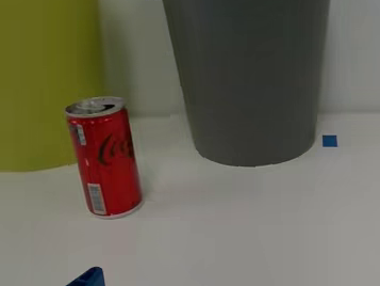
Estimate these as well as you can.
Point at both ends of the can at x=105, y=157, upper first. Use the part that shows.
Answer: x=94, y=97 and x=116, y=217
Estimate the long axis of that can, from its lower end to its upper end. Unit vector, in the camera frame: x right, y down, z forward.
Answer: (-0.08, -0.92, -0.39)
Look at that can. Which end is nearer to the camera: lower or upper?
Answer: upper
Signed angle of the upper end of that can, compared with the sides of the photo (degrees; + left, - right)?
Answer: 10
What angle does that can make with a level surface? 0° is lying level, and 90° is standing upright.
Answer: 88°
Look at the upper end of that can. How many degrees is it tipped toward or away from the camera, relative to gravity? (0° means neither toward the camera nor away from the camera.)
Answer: 1° toward
